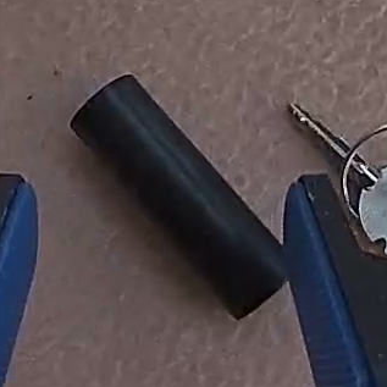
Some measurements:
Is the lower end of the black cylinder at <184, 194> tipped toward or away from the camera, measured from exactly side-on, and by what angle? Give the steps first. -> Ends: lower <269, 298>; upper <101, 88>
Axis, upper to lower (right, down, forward): [0.62, 0.78, -0.07]
Result: toward by 5 degrees
